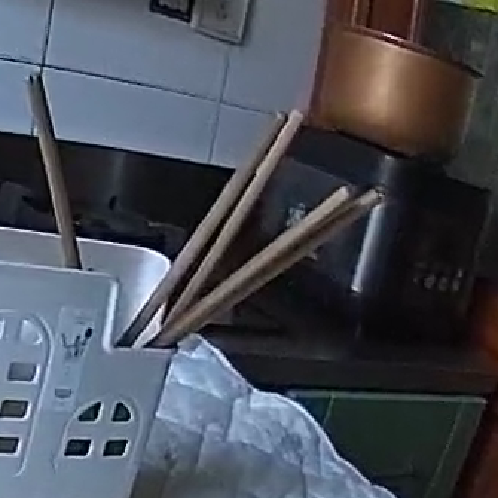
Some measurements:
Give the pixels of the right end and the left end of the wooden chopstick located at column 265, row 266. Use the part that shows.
column 376, row 184 and column 152, row 347
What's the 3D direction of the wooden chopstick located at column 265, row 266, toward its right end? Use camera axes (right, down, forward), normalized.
[0.78, -0.57, -0.26]
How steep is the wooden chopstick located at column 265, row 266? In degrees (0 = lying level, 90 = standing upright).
52 degrees
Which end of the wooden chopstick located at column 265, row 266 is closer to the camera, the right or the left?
Right
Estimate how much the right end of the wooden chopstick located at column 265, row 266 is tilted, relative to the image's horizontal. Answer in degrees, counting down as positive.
-36
